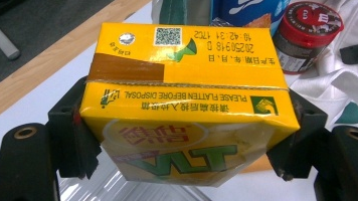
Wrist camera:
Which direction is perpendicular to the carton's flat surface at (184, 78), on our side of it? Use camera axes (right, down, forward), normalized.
(0.06, -0.41, -0.91)
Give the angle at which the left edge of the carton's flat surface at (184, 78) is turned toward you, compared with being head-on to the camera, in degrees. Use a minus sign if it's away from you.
5
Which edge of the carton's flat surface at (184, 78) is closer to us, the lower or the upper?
lower
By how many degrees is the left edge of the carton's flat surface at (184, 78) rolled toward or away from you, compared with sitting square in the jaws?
2 deg away
